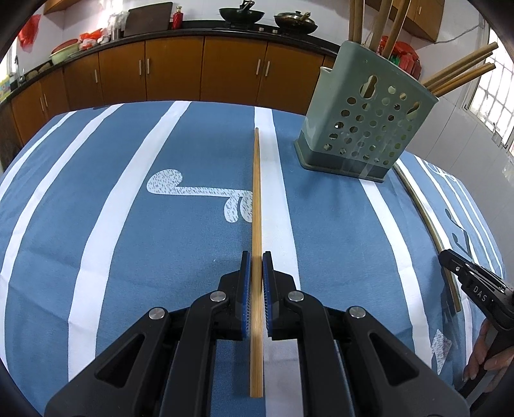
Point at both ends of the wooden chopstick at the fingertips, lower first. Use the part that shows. column 256, row 397 and column 256, row 127
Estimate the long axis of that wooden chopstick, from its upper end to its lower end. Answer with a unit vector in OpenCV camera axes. x=0.00, y=0.76, z=-0.65
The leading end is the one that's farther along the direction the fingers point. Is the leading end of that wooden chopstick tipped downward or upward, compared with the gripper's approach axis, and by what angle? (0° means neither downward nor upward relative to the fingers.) 34° up.
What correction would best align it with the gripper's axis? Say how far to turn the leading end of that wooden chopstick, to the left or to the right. 0°.
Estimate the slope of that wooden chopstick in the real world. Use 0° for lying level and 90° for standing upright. 1°.
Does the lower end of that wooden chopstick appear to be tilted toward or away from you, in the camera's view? Toward.
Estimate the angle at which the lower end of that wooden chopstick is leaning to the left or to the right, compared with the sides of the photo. 0°.
